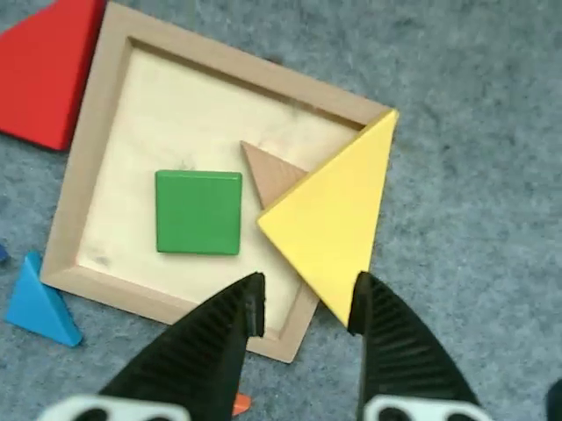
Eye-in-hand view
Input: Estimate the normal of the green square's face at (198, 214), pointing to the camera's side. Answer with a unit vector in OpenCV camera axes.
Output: [-0.04, 0.23, -0.97]
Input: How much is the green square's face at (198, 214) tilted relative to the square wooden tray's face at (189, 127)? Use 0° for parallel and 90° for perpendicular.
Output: 1°
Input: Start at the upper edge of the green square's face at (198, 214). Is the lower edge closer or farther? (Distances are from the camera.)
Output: Farther
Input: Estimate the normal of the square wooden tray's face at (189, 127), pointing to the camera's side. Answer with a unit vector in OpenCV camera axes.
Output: [-0.03, 0.22, -0.98]
